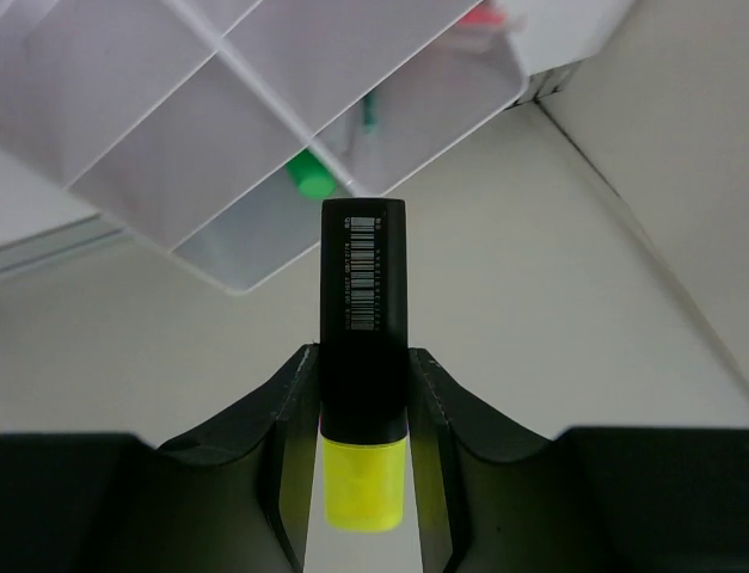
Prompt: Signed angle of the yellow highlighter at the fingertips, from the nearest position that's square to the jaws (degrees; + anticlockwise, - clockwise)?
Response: -2

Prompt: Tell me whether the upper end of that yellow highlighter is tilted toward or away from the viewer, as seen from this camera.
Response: toward

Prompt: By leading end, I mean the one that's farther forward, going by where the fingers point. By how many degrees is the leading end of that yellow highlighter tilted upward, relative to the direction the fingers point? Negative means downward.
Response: 49

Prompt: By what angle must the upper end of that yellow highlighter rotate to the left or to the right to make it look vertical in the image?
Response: turn it left by 1 degree

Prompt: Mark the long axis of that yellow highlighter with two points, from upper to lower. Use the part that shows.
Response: (366, 199) and (361, 531)

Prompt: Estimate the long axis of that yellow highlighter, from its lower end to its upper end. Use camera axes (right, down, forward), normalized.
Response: [0.02, -0.99, -0.14]

